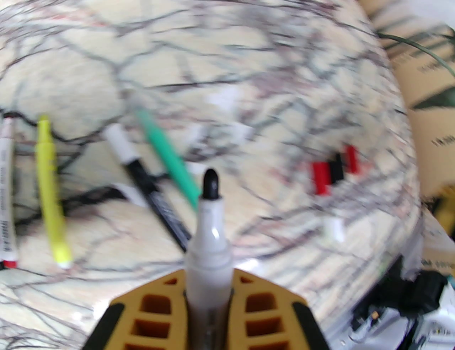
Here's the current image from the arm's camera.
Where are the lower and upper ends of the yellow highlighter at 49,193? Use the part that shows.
66,269 and 44,115
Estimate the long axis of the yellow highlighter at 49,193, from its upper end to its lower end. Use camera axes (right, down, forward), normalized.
x=0.18, y=0.98, z=-0.01
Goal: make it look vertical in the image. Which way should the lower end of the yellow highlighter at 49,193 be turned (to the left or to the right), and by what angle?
Turn it 8 deg left.
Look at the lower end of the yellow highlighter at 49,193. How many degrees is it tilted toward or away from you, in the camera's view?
3 deg toward.
